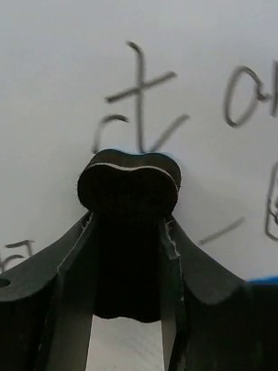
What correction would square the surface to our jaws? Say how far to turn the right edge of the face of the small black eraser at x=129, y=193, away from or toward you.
turn it 8° away from me
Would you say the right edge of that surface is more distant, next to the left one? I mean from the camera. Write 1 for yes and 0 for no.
0
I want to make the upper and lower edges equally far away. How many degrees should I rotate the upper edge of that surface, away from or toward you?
turn it 21° away from me
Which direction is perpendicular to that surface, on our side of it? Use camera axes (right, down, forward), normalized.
x=-0.15, y=0.33, z=-0.93
